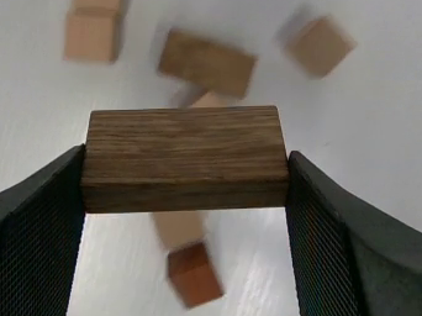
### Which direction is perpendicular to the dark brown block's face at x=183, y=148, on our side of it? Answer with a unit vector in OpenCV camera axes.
x=0.02, y=-0.62, z=-0.78

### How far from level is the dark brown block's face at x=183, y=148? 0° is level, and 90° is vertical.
47 deg

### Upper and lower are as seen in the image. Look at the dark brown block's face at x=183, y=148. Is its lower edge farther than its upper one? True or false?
False

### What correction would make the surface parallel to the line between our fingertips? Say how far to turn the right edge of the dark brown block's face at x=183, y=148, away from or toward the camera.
0 deg

